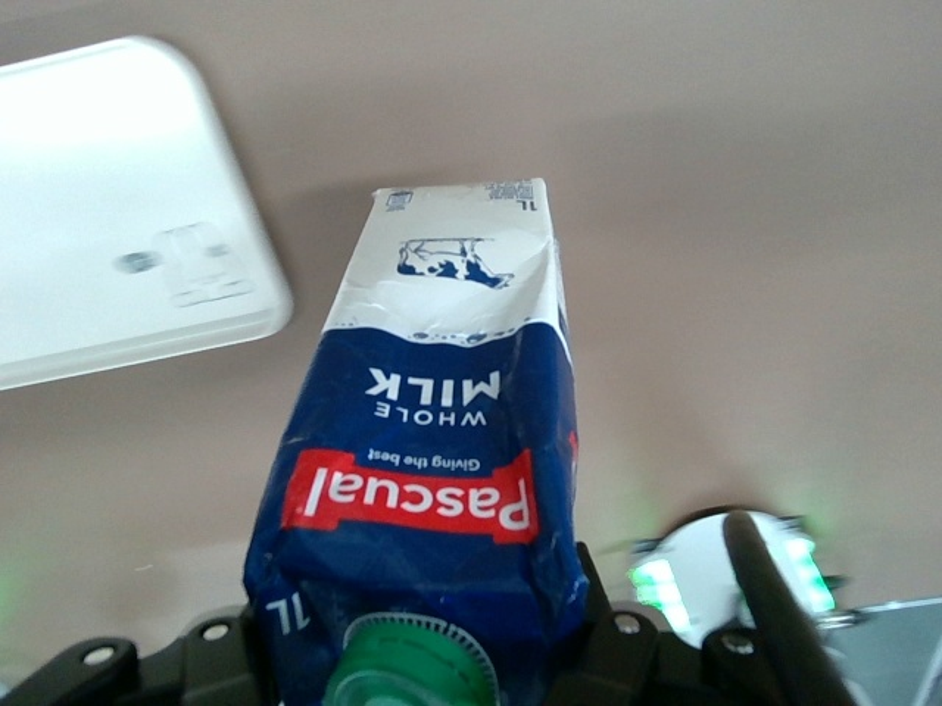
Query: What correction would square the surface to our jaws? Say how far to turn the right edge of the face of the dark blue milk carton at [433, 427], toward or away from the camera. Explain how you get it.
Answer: Normal (right, down, forward): (-0.03, -0.77, -0.63)
Line between the fingertips: (1.00, -0.01, 0.00)
Result: turn it away from the camera by 1°
